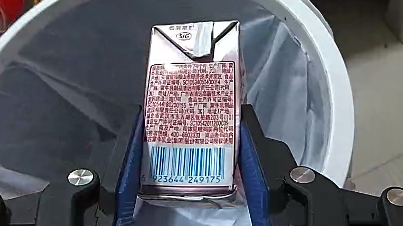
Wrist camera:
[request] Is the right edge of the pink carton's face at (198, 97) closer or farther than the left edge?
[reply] closer
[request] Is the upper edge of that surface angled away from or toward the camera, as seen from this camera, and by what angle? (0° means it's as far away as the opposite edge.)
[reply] away from the camera by 23 degrees
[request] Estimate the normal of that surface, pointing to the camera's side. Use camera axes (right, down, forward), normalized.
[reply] x=-0.14, y=-0.34, z=-0.93
